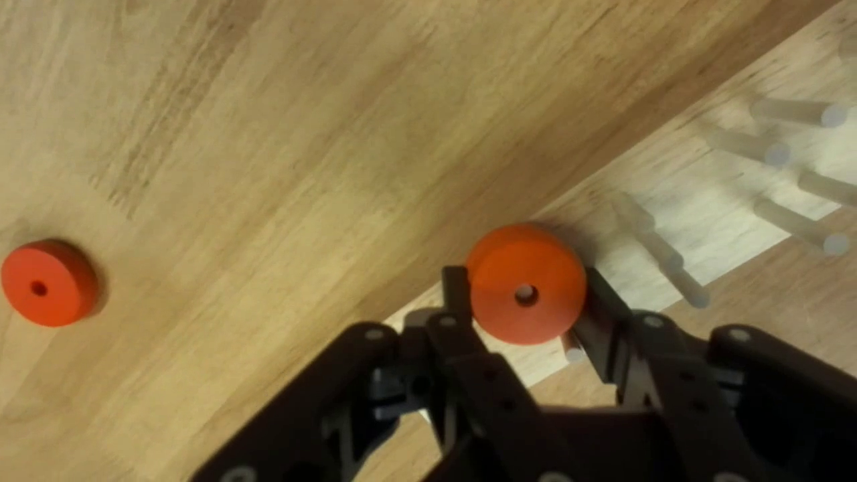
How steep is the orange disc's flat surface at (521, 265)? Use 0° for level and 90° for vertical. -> 11 degrees
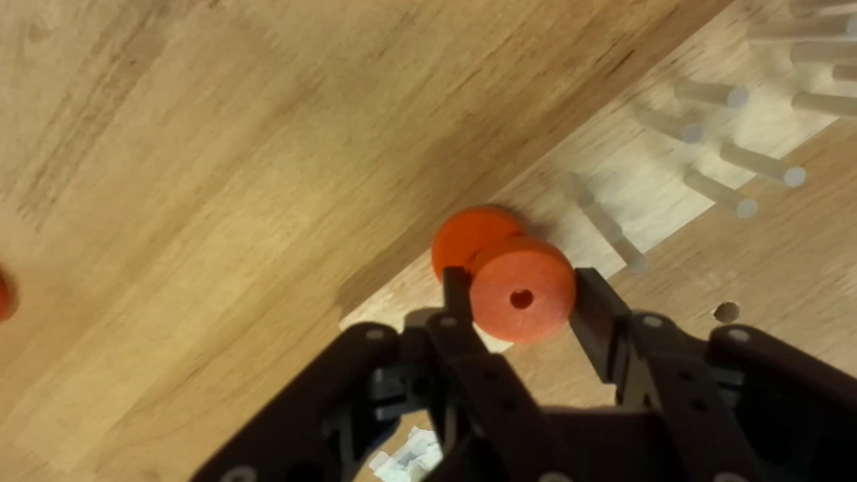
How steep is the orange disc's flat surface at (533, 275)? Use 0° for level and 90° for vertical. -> 6 degrees
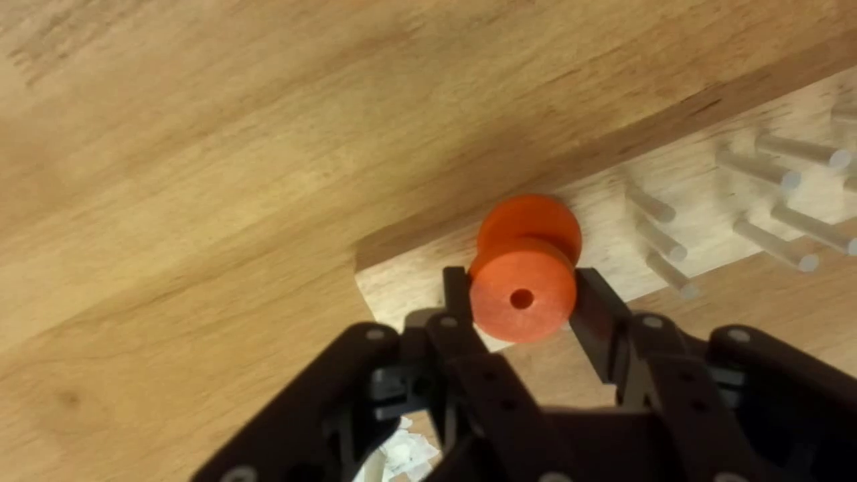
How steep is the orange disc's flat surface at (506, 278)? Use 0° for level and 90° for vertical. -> 4 degrees
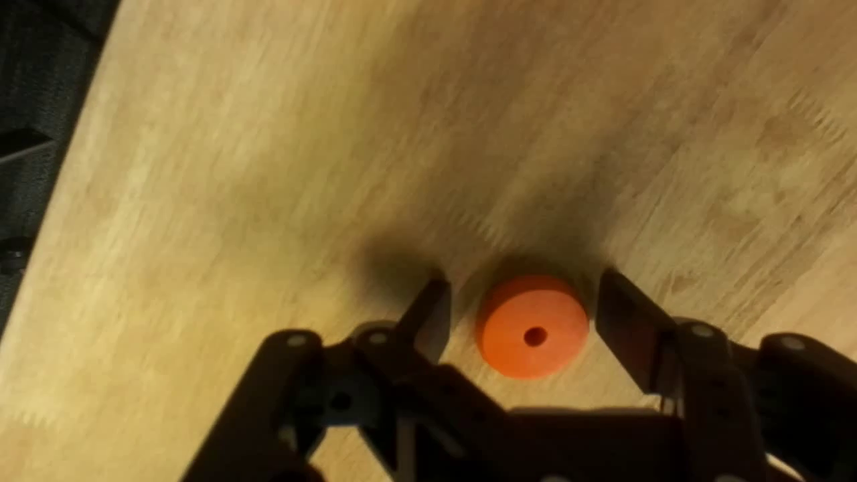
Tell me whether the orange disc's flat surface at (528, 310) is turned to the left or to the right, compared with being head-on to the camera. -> right
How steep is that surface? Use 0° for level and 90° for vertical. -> 3 degrees
